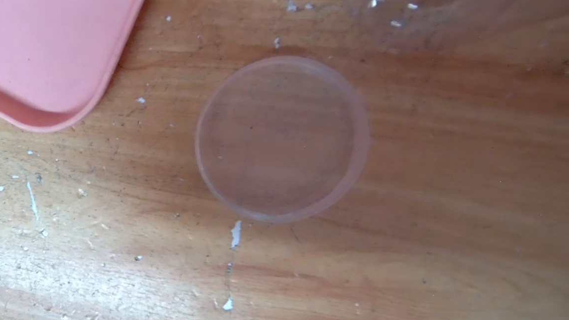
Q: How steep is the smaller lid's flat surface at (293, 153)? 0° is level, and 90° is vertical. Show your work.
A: Normal (right, down, forward): x=0.33, y=0.14, z=-0.93
Up: x=0.26, y=0.09, z=-0.96
Result: 5 deg
